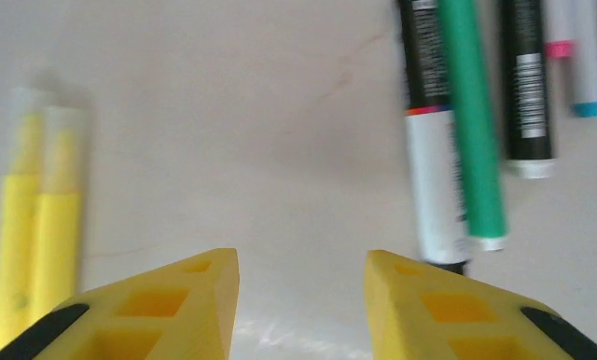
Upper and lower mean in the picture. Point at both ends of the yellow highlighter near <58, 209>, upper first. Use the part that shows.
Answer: <65, 108> and <51, 320>
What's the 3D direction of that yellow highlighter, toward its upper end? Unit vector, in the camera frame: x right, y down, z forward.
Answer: (0.04, -1.00, -0.08)
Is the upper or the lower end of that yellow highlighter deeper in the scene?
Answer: lower
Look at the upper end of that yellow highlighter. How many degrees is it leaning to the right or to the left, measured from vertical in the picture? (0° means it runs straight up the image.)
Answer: 4 degrees right
